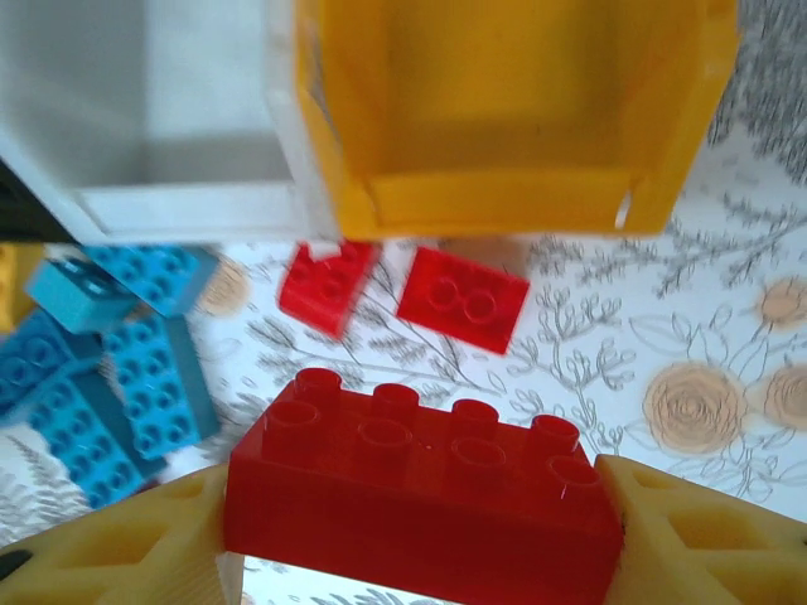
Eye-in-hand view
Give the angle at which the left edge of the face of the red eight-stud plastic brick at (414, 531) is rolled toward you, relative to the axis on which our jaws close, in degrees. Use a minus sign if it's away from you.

-6

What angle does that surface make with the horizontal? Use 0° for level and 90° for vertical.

11°

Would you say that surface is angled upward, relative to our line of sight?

No

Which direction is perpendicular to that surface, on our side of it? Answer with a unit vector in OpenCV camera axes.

x=-0.11, y=0.22, z=-0.97

